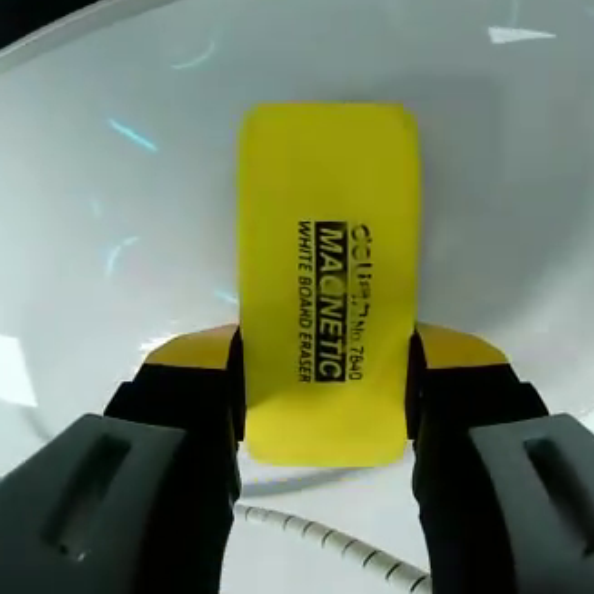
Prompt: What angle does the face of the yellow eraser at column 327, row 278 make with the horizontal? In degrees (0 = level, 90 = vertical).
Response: 6°

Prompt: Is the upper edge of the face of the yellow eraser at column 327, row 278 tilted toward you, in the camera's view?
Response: yes

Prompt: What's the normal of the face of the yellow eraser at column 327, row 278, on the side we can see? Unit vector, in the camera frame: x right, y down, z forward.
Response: [-0.05, 0.25, -0.97]

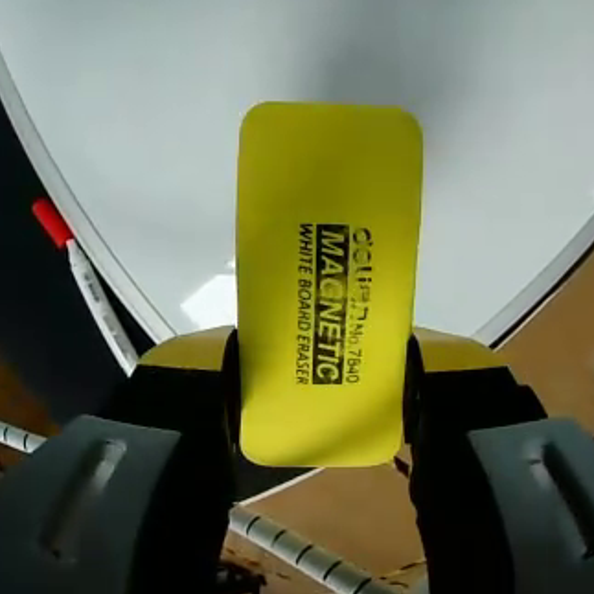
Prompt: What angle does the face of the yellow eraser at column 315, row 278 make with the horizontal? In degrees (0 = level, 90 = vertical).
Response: 11°

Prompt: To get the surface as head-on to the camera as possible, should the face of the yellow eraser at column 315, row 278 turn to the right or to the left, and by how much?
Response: turn it 3° left

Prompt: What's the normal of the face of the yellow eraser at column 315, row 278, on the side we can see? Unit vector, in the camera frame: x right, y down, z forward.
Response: [0.01, 0.15, -0.99]

